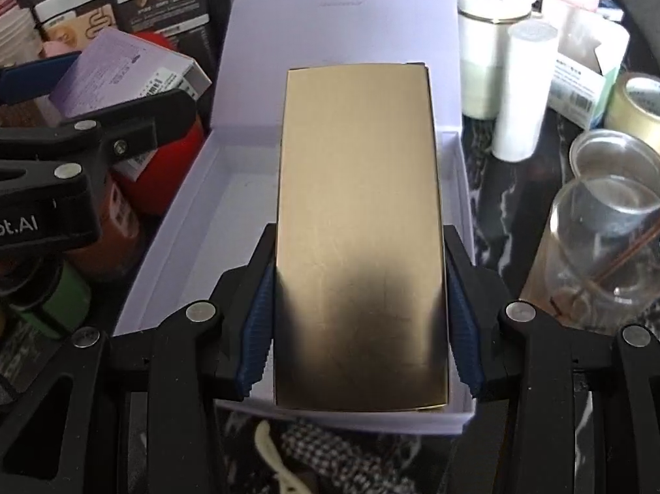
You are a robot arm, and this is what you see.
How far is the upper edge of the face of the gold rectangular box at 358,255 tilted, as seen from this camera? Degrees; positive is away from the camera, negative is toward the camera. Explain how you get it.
Normal (right, down, forward): x=-0.13, y=-0.10, z=-0.99
Result: 5
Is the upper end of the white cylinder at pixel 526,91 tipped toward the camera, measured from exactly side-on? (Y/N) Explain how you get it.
Ends: upper 538,20; lower 510,162
Axis, lower to upper (right, down, forward): x=-0.12, y=-0.57, z=-0.82
Result: Y
